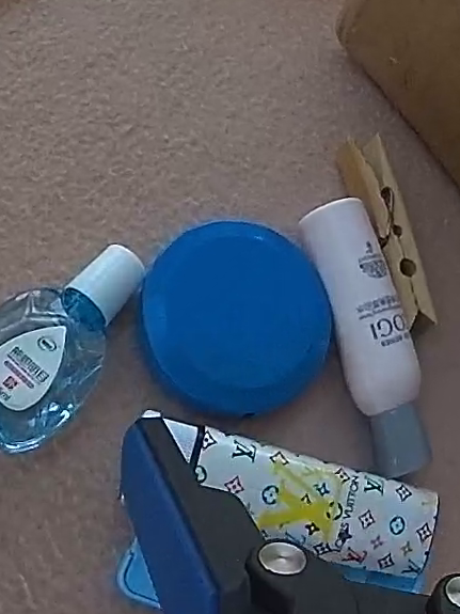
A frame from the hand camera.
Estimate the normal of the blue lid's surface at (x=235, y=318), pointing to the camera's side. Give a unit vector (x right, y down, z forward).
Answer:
x=0.26, y=-0.30, z=-0.92
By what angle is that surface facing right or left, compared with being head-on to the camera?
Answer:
16° right
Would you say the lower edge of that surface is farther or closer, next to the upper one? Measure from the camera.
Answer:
closer
